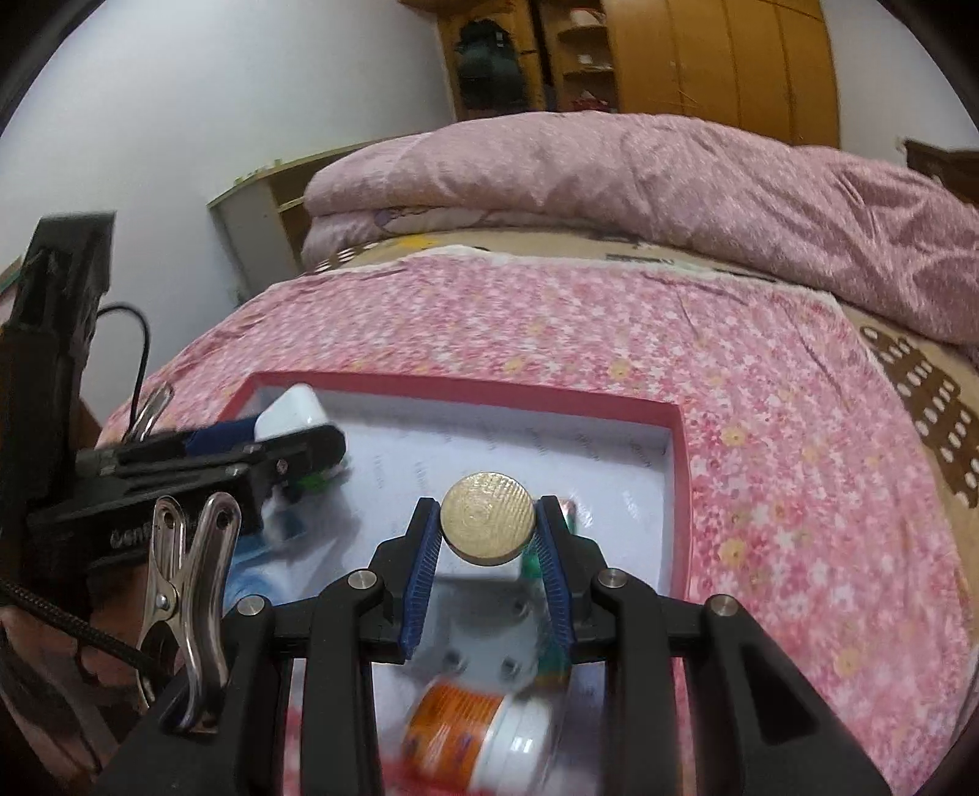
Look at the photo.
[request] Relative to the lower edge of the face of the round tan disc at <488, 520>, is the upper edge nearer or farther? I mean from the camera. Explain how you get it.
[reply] Normal (right, down, forward): x=-0.05, y=-0.61, z=-0.79
Result: Farther.
